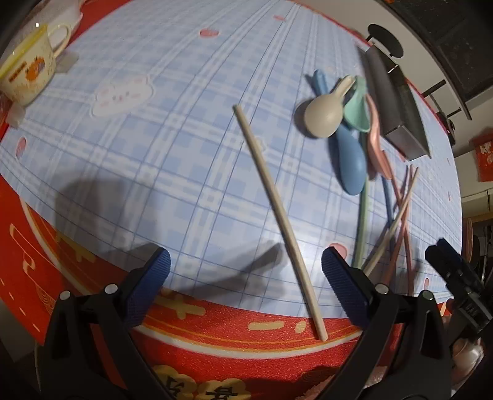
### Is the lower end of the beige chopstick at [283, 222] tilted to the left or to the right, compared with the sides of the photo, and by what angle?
Right by 20 degrees

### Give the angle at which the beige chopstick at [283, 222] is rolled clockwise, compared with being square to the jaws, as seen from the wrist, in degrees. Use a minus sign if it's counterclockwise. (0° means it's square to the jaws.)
-22

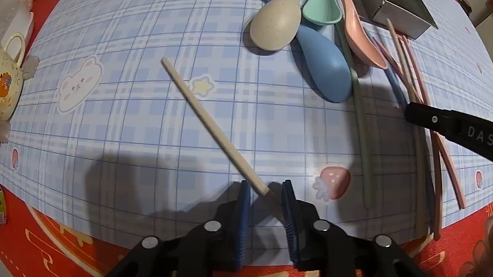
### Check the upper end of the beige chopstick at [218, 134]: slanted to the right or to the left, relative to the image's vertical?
Left

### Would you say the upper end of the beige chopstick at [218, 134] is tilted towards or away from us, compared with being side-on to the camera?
Away

